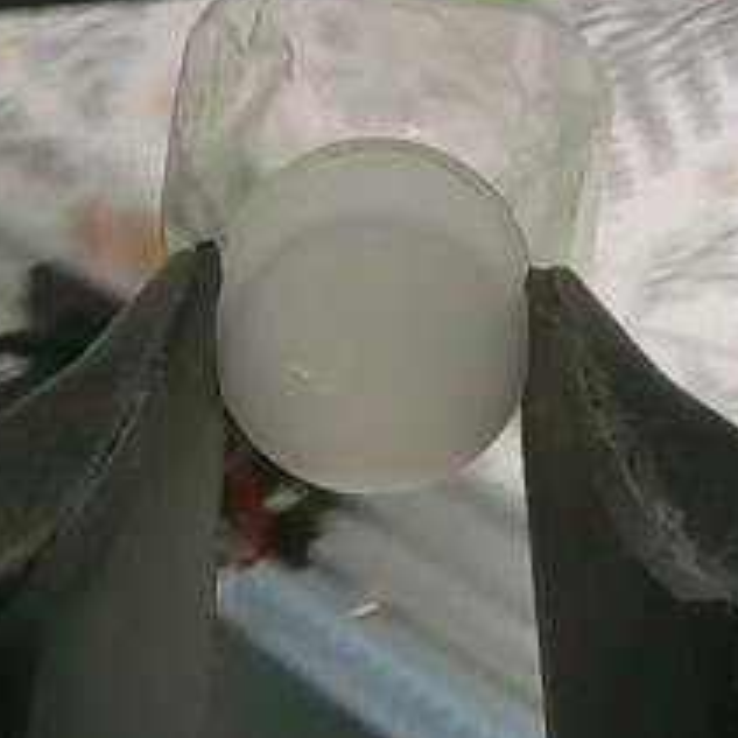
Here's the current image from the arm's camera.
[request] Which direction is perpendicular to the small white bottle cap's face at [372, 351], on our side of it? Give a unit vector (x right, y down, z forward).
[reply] [-0.03, 0.41, -0.91]
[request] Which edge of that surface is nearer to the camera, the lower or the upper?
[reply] the upper edge
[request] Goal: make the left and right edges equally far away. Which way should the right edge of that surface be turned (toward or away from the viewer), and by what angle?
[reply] turn it 2 degrees away from the viewer
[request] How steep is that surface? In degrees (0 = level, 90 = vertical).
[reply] 43 degrees
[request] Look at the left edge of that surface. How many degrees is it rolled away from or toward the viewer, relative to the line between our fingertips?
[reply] 0 degrees
